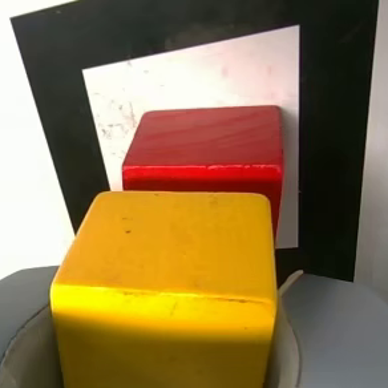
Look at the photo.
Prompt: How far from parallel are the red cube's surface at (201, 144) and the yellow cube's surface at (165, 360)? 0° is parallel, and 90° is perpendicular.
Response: 86 deg

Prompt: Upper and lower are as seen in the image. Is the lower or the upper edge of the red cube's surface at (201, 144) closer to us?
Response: Lower

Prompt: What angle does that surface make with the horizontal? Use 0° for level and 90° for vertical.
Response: 89 deg

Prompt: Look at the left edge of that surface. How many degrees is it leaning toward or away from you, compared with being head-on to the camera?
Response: Away by 3 deg

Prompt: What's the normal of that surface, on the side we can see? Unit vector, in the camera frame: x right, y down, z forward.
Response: [-0.02, -0.89, -0.45]

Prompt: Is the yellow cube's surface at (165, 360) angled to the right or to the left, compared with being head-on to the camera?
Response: Left

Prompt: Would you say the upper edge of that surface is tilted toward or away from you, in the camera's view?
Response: Toward

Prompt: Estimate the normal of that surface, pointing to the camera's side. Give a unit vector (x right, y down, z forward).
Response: [-0.09, 0.39, -0.92]

